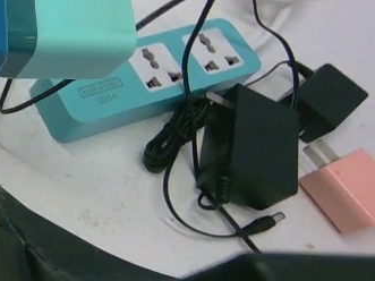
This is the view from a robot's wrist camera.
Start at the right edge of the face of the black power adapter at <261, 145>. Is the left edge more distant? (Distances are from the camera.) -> Nope.
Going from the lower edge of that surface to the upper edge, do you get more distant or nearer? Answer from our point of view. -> More distant.
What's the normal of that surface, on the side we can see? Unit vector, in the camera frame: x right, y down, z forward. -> x=0.56, y=-0.46, z=-0.69
